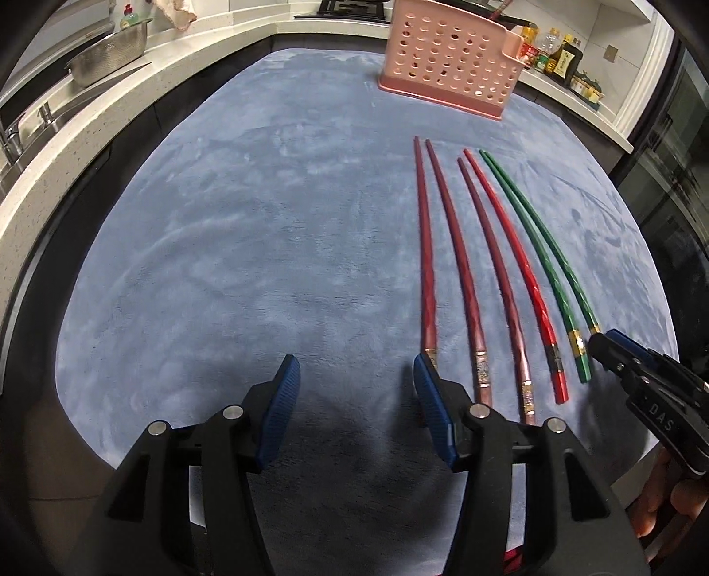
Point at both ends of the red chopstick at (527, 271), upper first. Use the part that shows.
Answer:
(464, 149) and (562, 403)
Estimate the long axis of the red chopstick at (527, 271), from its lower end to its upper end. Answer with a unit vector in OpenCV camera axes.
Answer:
x=-0.08, y=-0.88, z=0.47
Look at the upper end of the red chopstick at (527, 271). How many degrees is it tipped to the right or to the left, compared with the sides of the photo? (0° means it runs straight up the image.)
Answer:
To the left by 21°
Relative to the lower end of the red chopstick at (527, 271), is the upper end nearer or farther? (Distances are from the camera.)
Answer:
Farther
